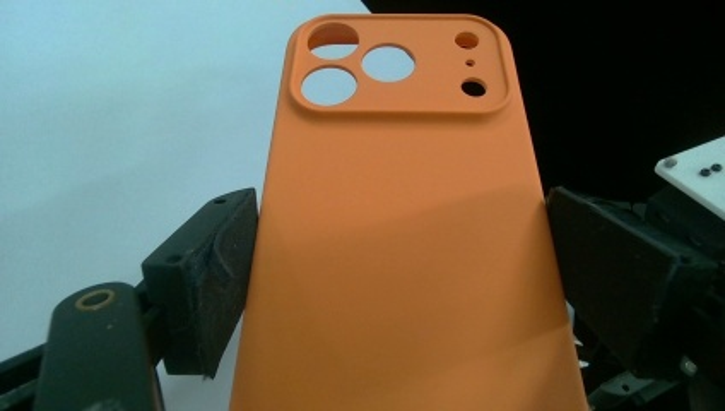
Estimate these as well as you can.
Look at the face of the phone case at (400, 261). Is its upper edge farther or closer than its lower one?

farther

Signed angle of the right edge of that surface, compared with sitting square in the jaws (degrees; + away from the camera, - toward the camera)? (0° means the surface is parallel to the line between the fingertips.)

0

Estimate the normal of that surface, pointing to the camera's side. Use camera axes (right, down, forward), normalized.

[0.00, -0.34, -0.94]

